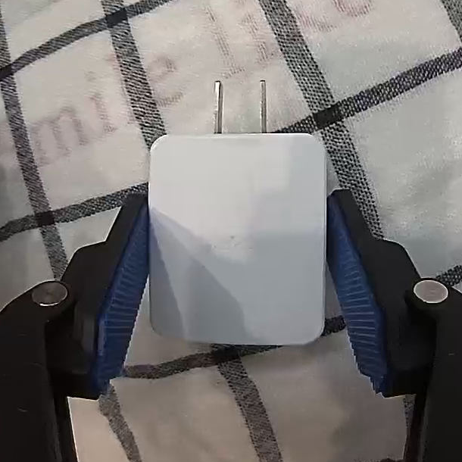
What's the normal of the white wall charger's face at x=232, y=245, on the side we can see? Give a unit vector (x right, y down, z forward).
[-0.12, 0.16, -0.98]
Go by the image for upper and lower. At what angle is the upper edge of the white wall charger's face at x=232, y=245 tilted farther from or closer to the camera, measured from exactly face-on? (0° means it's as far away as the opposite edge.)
Closer by 11 degrees.
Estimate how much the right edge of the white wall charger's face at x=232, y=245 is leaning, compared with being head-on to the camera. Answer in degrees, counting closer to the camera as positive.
7
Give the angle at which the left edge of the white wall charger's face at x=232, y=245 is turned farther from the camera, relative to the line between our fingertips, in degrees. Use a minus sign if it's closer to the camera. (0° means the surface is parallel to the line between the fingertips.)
6
